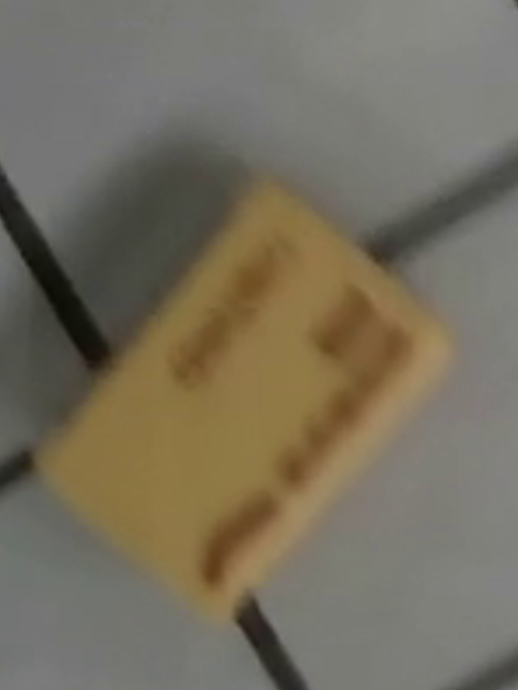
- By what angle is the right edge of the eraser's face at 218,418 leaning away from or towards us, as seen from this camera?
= 6° away
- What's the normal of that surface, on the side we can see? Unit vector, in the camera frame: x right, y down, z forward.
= (0.13, 0.08, -0.99)
